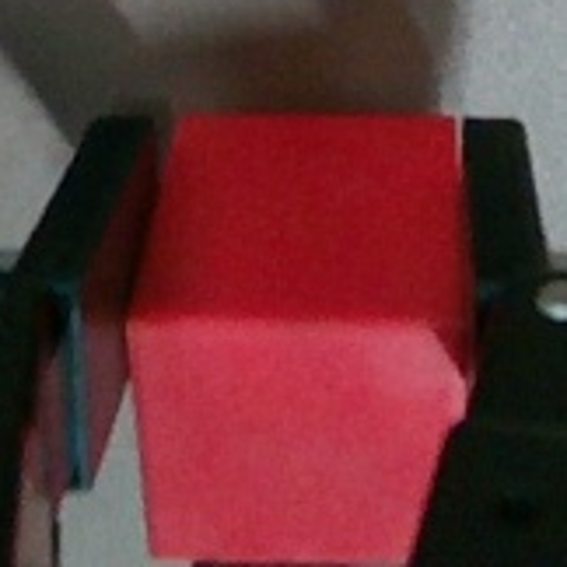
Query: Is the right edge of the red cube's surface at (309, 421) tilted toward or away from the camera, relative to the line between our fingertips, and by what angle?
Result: 3 deg toward
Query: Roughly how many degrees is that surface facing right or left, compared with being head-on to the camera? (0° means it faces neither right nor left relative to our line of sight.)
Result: 8 deg left
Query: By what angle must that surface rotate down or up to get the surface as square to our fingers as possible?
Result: turn it 16 deg up
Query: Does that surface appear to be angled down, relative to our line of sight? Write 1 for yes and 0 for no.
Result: 1
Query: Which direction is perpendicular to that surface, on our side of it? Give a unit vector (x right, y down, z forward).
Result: x=-0.12, y=0.67, z=-0.73
